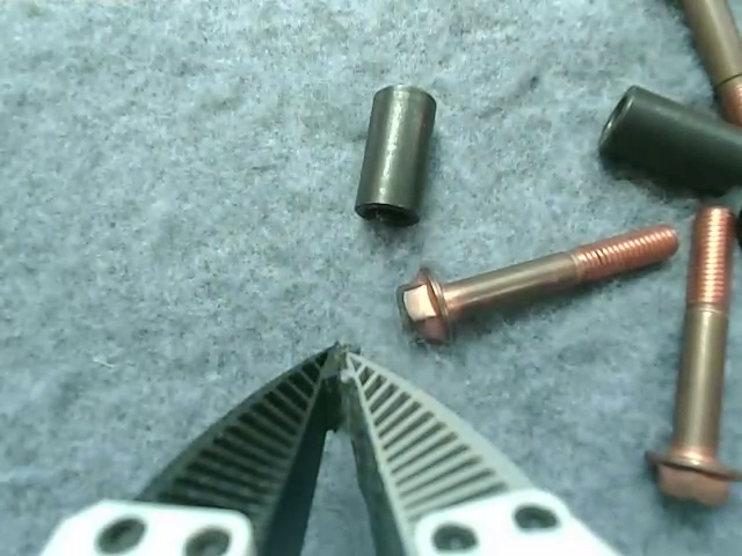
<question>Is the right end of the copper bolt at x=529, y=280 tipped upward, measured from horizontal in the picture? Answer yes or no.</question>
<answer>yes</answer>
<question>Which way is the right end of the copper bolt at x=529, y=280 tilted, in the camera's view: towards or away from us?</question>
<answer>away</answer>
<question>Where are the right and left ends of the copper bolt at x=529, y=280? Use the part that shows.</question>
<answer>x=677, y=237 and x=402, y=317</answer>
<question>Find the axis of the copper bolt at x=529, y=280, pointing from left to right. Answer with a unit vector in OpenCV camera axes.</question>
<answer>x=0.95, y=-0.27, z=0.13</answer>
